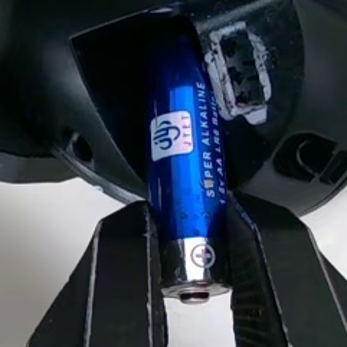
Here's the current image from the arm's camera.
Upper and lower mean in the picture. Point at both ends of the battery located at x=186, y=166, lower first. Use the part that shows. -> x=196, y=301 and x=175, y=29
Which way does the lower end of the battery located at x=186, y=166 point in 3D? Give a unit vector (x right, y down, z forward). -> x=0.06, y=0.94, z=-0.34
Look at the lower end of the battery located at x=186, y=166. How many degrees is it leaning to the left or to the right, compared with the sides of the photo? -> Right by 4 deg.
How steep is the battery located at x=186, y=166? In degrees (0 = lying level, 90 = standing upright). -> 25 deg.
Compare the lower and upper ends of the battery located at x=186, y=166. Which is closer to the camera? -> Lower.
